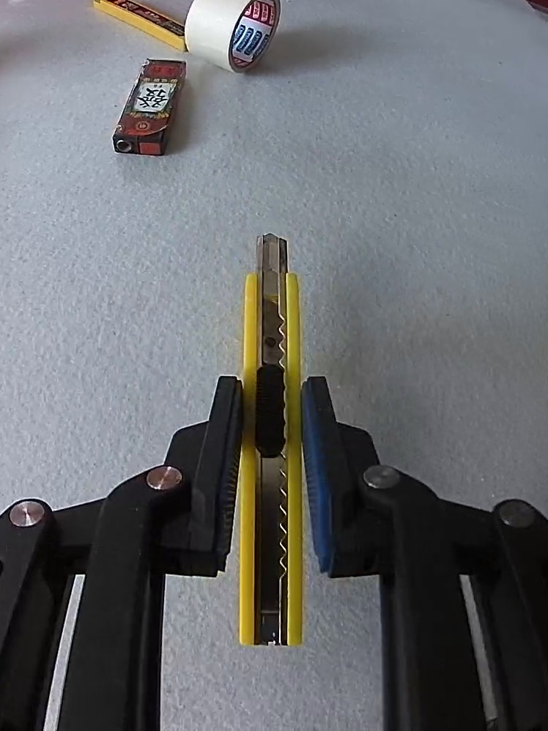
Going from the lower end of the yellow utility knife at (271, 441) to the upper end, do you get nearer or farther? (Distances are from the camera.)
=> farther
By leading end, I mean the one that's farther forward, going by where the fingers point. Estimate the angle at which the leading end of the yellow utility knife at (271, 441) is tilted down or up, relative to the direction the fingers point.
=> up by 41°
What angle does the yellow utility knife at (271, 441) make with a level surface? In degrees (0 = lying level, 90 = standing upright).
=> 4°
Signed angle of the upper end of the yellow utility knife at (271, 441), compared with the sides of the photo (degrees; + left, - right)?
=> 0
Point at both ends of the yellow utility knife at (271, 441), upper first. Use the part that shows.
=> (271, 234) and (270, 644)
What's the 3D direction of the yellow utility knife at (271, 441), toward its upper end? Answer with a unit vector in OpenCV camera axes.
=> (0.00, -0.92, 0.39)
